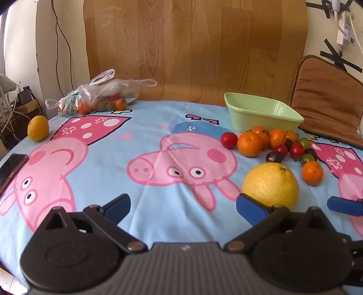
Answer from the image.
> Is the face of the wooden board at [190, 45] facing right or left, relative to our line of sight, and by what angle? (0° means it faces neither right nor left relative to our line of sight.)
left by 11°
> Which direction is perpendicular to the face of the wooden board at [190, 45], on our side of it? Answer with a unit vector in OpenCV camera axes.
(-0.24, 0.59, -0.77)
